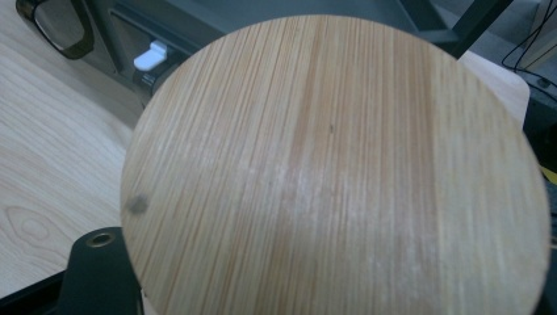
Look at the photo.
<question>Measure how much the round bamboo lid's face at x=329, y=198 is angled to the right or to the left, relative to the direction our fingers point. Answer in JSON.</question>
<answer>{"direction": "left", "degrees": 4}</answer>
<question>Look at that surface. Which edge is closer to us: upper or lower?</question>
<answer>lower</answer>
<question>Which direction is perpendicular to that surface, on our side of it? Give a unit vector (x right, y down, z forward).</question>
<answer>(-0.04, -0.34, -0.94)</answer>
